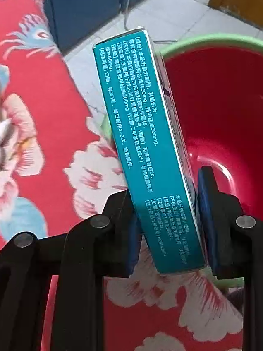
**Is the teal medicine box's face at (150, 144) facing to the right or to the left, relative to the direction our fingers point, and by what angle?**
to the left by 3 degrees

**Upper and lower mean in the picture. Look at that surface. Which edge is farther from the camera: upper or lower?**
the lower edge

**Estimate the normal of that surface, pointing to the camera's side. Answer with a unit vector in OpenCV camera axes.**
x=-0.20, y=0.30, z=-0.93

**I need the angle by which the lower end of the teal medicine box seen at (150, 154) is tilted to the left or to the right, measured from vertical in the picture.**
to the right by 14 degrees

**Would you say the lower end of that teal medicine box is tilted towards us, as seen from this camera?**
nope

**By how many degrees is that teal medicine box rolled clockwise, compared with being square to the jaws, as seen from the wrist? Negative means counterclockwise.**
-14

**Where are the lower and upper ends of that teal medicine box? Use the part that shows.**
(183, 274) and (123, 31)

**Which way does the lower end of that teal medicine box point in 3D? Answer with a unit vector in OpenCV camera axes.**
x=0.25, y=0.94, z=0.24

